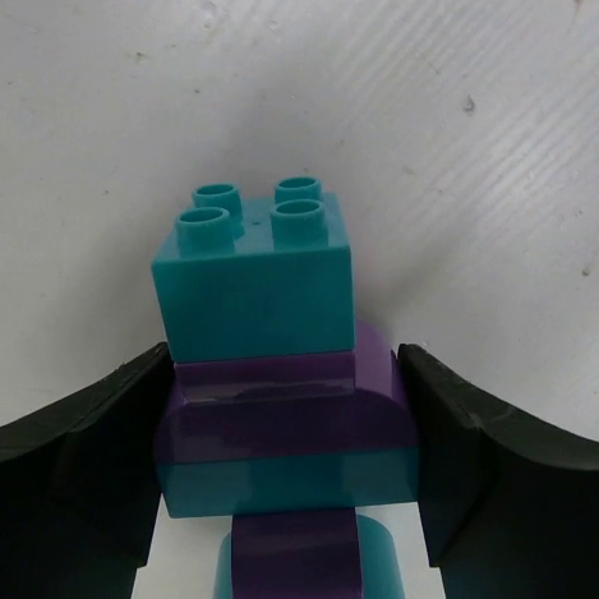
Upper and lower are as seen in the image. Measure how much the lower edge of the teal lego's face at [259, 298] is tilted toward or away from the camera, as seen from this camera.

30° away from the camera

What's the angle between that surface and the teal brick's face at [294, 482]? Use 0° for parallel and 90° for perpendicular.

3°

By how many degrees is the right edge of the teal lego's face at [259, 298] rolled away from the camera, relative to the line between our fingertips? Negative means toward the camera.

2

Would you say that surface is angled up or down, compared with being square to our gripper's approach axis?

up

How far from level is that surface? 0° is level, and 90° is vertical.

3°

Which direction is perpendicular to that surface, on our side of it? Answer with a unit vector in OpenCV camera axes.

[0.02, 0.50, -0.86]

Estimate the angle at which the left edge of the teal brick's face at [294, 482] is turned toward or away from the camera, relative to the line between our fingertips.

3° toward the camera

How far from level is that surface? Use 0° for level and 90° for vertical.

1°

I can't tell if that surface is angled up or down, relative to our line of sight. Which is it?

down

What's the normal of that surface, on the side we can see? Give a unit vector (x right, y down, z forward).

[0.03, 0.45, -0.89]

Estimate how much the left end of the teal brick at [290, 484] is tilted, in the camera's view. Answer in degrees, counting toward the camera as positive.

-2

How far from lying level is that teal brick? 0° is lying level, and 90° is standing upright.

1°

